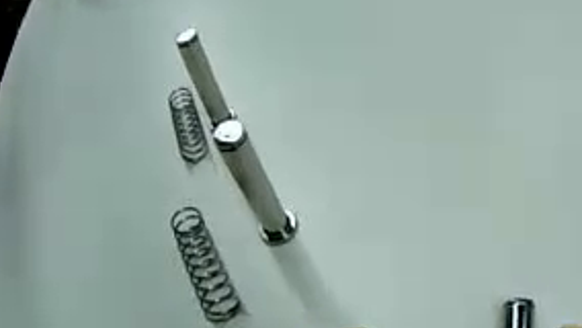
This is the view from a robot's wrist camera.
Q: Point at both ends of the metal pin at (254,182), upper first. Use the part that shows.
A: (222,121) and (288,241)
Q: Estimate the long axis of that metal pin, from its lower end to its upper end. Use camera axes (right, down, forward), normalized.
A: (-0.28, -0.63, -0.72)
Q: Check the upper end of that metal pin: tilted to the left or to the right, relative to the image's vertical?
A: to the left
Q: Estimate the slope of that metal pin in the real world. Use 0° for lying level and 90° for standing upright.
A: 89°
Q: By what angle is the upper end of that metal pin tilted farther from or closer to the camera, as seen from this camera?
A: closer to the camera by 48°
